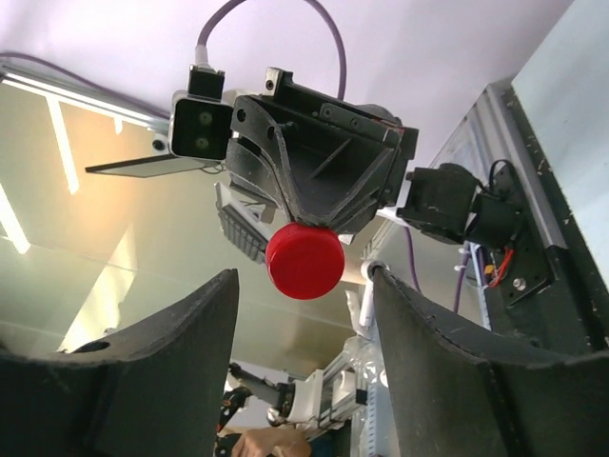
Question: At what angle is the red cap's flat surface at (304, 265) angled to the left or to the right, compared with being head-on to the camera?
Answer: To the right by 1 degree.

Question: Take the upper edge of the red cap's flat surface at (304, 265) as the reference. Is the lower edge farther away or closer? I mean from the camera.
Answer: Farther away.

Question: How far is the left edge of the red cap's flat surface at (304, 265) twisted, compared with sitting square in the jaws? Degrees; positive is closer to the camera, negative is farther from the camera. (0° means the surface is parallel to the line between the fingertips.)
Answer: 2

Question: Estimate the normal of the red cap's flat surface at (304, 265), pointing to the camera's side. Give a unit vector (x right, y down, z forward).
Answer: x=0.02, y=0.27, z=-0.96

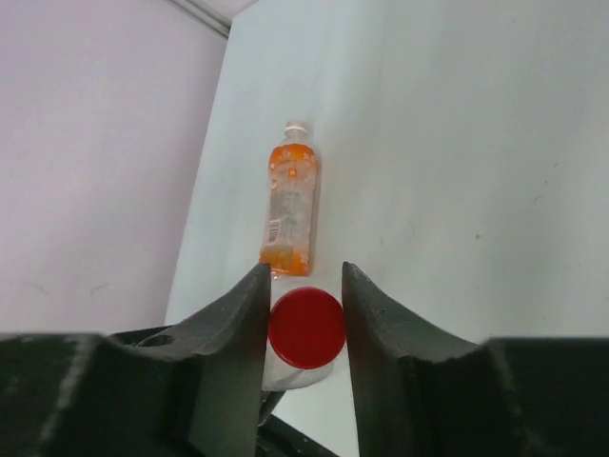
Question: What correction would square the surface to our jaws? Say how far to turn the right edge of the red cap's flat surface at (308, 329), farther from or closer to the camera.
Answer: Turn it closer to the camera by 4 degrees.

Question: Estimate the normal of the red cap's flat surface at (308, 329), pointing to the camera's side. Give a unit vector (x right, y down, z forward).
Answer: x=0.04, y=-0.21, z=-0.98

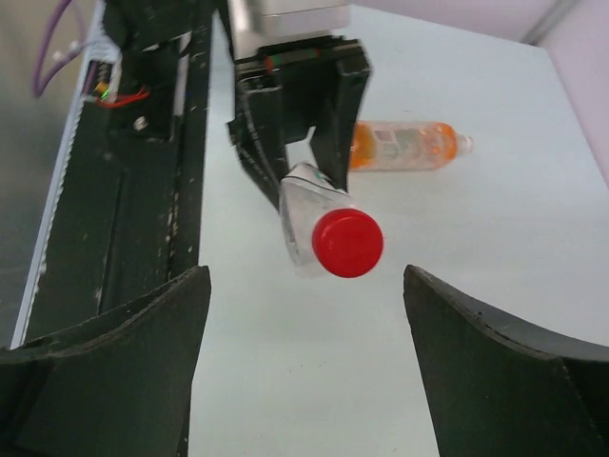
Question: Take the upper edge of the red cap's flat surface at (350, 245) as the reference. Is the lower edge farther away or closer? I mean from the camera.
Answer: Farther away.

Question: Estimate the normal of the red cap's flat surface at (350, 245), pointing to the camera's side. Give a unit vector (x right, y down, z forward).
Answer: x=0.10, y=0.11, z=-0.99

